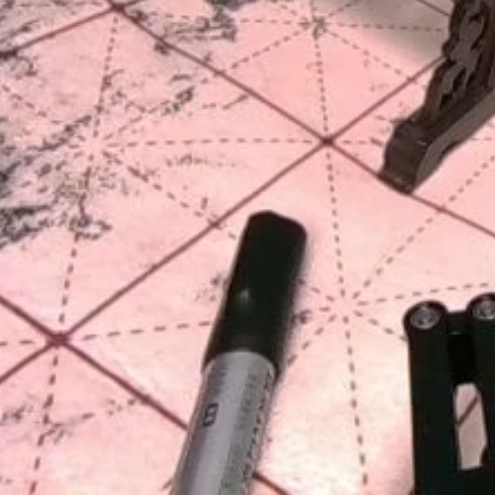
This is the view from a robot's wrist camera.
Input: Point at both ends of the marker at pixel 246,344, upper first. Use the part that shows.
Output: 281,214 and 205,494
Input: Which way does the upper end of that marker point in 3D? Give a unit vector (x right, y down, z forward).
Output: (0.18, -0.80, 0.58)
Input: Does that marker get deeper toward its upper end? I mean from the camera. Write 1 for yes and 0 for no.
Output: 1
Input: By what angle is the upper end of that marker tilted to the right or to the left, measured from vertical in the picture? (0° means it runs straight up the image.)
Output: 15 degrees right
